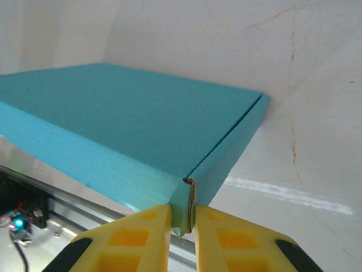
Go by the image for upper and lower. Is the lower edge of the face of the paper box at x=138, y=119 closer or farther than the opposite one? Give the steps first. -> Normal (right, down, forward): [0.04, -0.87, -0.49]
Result: Closer
